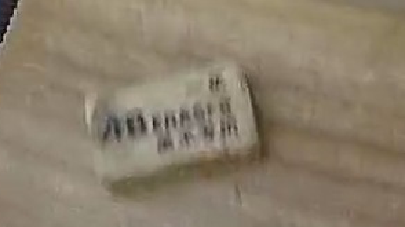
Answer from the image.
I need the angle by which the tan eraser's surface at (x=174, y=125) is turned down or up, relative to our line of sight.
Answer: up by 21 deg
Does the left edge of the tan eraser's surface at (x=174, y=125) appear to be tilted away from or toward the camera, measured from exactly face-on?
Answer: away
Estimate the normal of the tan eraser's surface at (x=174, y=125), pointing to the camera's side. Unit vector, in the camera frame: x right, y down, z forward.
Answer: x=-0.14, y=-0.37, z=-0.92
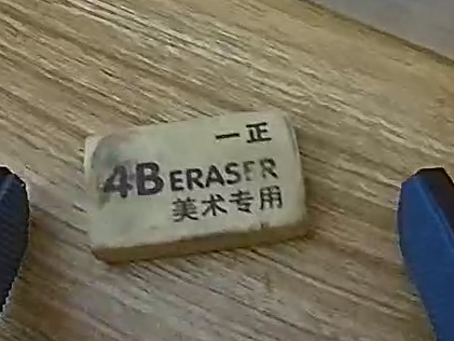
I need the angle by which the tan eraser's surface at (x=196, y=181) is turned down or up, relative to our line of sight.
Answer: up by 21 deg
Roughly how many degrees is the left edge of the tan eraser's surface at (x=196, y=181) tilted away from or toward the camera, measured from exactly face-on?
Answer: away by 3 deg
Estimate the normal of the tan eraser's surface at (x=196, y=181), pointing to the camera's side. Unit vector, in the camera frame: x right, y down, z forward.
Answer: x=-0.02, y=-0.37, z=-0.93
